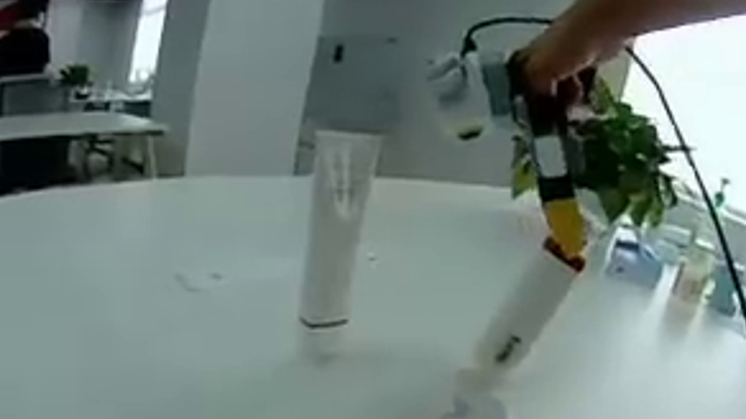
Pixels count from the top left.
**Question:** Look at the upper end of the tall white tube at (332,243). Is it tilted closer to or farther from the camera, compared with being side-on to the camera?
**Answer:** Closer

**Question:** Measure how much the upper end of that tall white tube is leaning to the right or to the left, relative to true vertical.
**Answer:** 0°

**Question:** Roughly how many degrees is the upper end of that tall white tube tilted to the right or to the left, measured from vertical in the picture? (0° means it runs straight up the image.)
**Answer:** Right by 8°

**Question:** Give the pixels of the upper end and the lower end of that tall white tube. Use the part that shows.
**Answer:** (350,133) and (318,353)

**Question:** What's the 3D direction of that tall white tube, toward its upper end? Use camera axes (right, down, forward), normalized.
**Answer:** x=0.16, y=-0.97, z=-0.16

